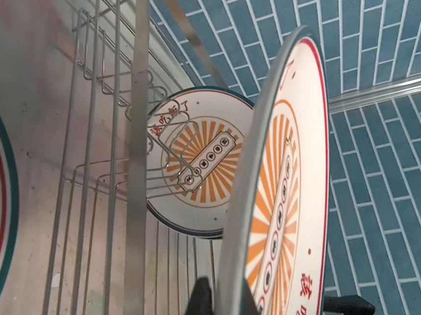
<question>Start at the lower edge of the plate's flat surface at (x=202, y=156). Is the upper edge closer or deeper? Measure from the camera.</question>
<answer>deeper</answer>
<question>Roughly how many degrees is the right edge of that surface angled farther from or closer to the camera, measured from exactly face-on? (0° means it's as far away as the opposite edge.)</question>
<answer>1 degree farther from the camera</answer>
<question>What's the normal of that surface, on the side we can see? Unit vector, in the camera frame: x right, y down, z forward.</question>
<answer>[0.03, -0.32, -0.95]</answer>
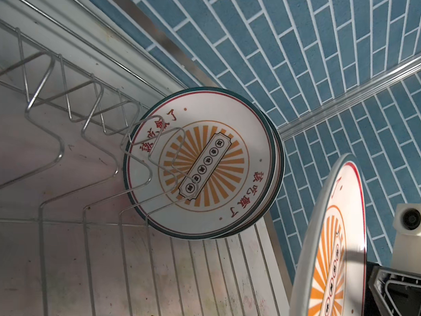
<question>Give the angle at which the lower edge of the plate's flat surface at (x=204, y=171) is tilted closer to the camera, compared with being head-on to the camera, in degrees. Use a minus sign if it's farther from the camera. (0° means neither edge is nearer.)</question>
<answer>21</answer>
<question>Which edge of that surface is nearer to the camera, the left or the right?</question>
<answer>the right edge</answer>
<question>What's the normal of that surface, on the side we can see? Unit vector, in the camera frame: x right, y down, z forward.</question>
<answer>[-0.28, -0.40, -0.88]</answer>
